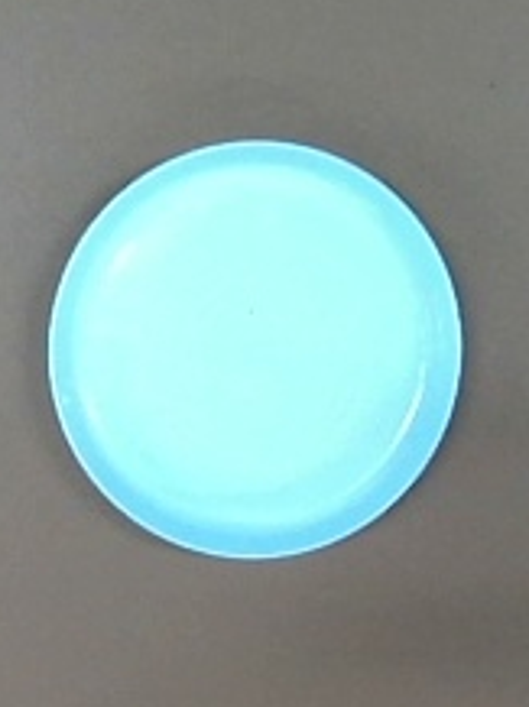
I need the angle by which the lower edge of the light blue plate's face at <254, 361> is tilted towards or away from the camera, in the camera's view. 5° away from the camera
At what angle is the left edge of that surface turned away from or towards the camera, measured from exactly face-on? 2° towards the camera
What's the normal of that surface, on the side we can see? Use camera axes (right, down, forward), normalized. x=0.05, y=0.08, z=-1.00
